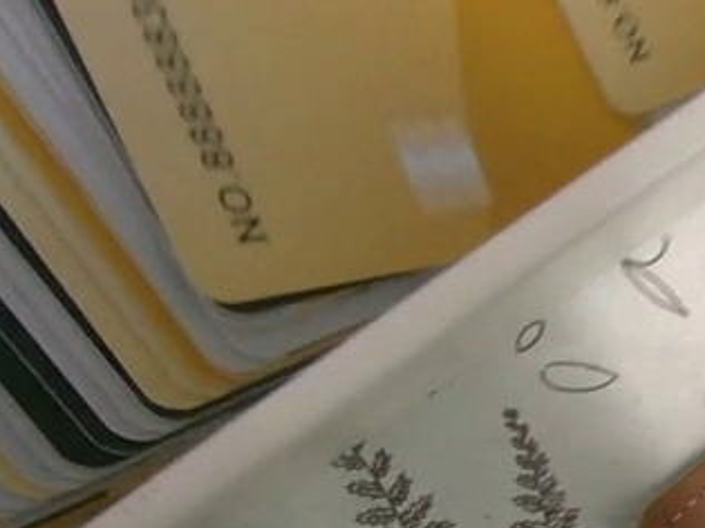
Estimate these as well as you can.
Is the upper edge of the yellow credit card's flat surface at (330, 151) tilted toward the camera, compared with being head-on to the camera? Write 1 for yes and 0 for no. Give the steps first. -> Normal (right, down, forward): x=0.22, y=-0.26, z=-0.94
Result: 0
